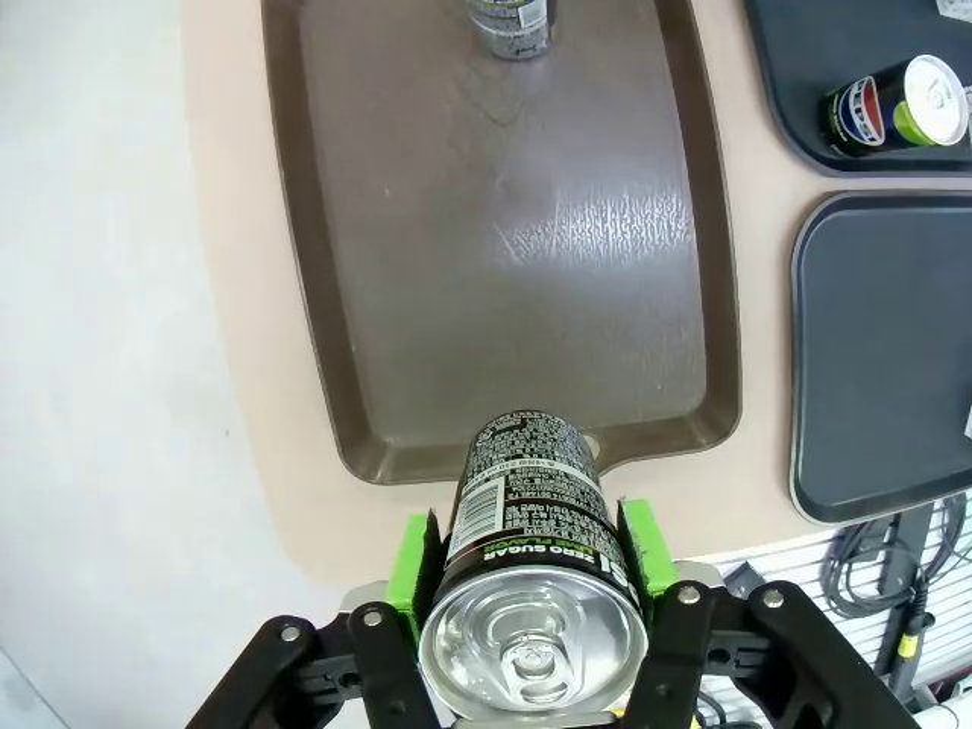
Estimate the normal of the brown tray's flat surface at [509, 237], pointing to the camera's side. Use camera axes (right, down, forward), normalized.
x=-0.10, y=0.26, z=-0.96
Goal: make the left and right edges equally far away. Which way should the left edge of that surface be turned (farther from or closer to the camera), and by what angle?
Turn it 3 deg closer to the camera
